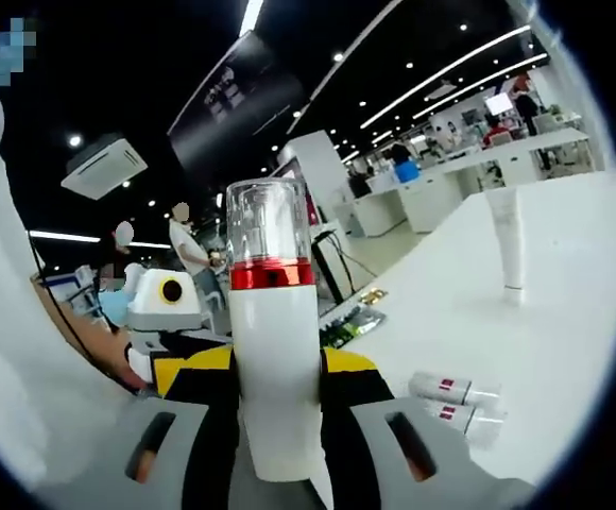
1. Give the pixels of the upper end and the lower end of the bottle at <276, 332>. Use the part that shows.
<265, 178> and <290, 481>
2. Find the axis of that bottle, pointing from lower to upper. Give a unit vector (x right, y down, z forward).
[-0.09, -0.99, 0.11]
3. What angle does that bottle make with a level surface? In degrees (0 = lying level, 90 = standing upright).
63 degrees
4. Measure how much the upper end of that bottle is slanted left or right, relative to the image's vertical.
Left by 5 degrees
